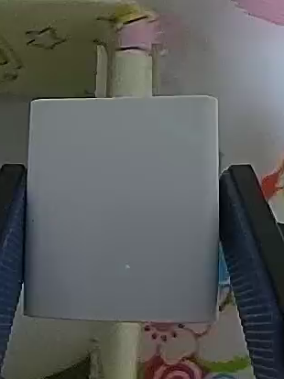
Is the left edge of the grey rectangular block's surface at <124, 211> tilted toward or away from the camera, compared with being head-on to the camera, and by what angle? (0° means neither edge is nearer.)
Away by 7°.

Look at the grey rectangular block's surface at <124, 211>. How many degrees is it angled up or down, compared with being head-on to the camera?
Up by 2°.

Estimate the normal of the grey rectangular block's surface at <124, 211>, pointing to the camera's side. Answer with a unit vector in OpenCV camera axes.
(-0.10, -0.08, -0.99)

